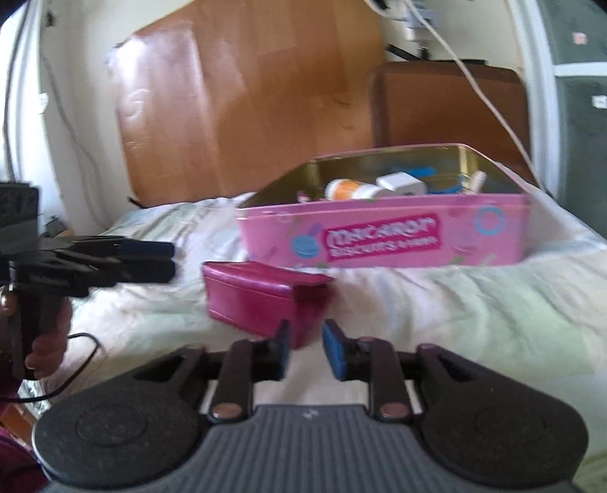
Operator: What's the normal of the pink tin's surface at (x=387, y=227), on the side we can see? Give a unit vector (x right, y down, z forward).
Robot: (-0.31, 0.46, -0.83)
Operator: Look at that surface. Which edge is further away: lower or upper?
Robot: The lower edge.
